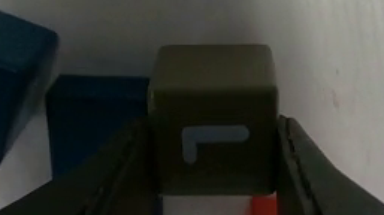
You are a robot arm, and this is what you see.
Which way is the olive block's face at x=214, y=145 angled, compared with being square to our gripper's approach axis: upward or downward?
Upward
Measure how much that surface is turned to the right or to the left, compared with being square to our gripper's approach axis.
To the right by 3 degrees
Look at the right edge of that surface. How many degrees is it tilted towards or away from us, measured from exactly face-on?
0 degrees
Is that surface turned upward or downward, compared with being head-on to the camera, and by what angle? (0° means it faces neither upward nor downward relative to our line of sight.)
Downward by 30 degrees
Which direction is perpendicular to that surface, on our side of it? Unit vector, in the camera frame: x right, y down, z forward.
(-0.03, 0.45, -0.89)
